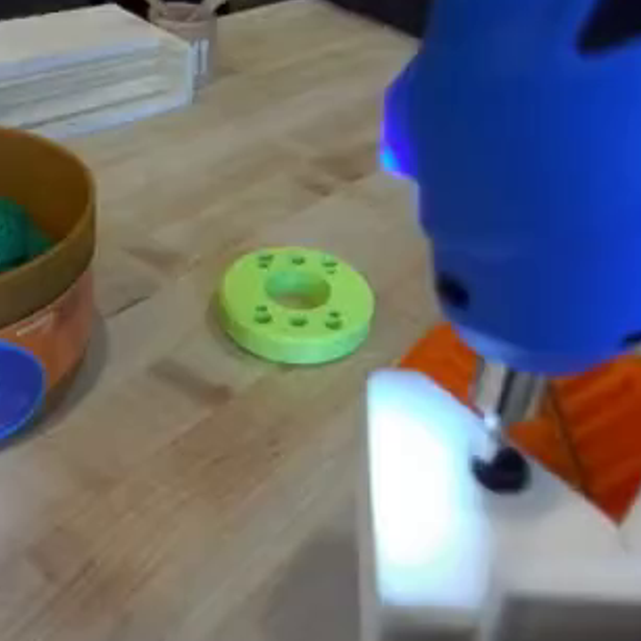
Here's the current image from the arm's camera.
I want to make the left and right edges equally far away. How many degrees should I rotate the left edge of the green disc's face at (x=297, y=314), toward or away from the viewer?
Turn it 7 degrees away from the viewer.
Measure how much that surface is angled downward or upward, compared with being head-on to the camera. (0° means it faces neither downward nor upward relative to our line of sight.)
49 degrees upward.
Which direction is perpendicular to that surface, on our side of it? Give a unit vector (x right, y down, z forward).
x=0.09, y=-0.75, z=-0.65
